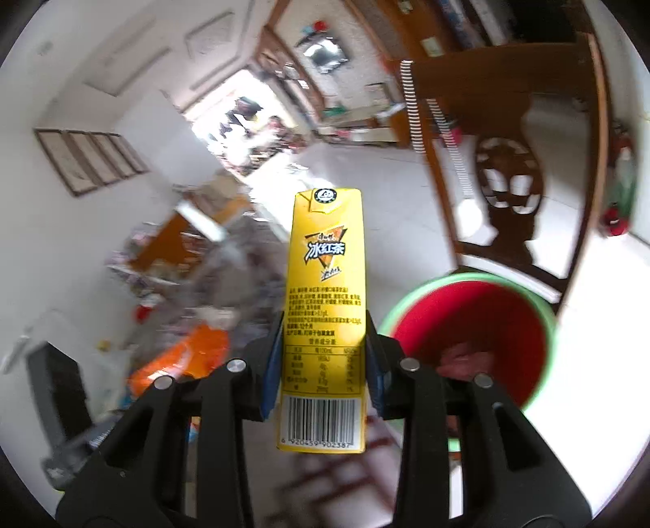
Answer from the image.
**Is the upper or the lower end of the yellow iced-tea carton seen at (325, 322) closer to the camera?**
Lower

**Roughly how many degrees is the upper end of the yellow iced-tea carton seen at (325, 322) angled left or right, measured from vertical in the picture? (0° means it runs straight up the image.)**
0 degrees

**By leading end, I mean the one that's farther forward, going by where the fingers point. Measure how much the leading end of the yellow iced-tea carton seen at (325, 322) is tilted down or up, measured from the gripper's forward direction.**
Up by 50 degrees

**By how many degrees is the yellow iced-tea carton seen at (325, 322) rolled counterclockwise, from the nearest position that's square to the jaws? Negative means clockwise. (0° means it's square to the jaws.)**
-1

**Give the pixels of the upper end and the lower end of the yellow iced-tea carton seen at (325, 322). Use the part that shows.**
(325, 187) and (324, 454)

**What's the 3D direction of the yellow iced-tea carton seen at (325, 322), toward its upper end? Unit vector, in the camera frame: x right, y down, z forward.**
x=0.01, y=-0.92, z=0.39

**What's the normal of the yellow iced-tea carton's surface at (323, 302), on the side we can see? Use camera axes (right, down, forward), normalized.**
x=-0.06, y=-0.39, z=-0.92

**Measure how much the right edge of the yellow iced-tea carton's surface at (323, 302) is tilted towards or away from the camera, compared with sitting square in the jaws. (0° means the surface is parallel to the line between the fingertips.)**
Towards by 4 degrees

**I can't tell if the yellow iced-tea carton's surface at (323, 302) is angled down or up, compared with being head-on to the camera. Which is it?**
Up

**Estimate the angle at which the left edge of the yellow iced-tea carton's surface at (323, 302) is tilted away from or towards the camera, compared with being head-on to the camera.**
Away by 4 degrees

